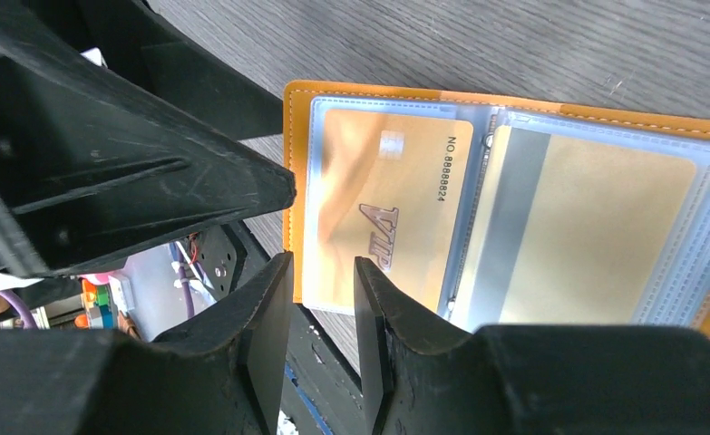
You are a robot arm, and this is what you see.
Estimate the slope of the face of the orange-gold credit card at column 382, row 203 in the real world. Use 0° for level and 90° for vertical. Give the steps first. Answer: Normal (right, down, forward): x=-0.17, y=0.36, z=-0.92
Up: x=-0.71, y=0.19, z=-0.68
Result: 36 degrees
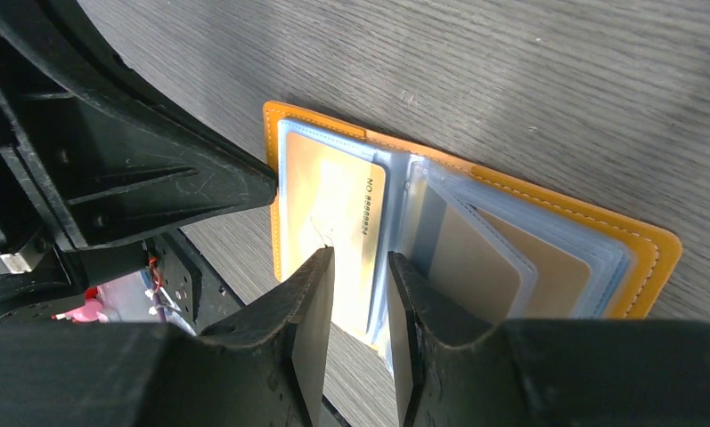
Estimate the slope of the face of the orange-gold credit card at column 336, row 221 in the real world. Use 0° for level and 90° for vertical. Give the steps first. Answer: Normal (right, down, forward): x=-0.64, y=0.31, z=-0.71
Up: x=-0.69, y=0.29, z=-0.66
Result: 4 degrees
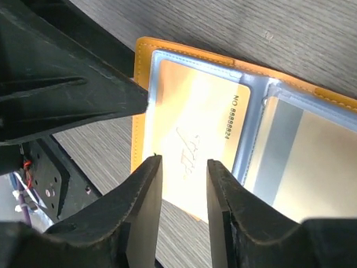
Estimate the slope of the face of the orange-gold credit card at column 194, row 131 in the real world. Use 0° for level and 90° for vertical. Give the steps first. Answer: Normal (right, down, forward): x=-0.56, y=0.32, z=-0.77
Up: x=-0.70, y=0.23, z=-0.67
Result: 11 degrees
